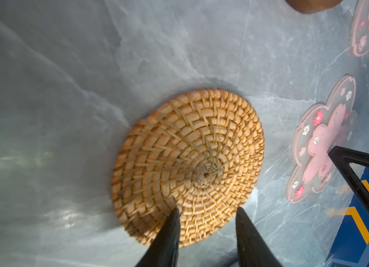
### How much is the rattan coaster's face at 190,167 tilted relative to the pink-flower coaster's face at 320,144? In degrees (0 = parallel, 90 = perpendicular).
4 degrees

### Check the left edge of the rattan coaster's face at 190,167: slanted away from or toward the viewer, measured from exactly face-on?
Toward

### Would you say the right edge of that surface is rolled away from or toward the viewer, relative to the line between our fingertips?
Away

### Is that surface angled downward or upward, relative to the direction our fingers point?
Up

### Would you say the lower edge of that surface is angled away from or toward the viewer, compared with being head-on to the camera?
Away

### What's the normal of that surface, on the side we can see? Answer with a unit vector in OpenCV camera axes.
[0.30, 0.28, -0.91]

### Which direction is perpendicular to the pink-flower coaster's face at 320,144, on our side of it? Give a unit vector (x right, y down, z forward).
[0.35, 0.32, -0.88]

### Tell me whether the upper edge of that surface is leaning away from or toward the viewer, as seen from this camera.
Toward

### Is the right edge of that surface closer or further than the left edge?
Further

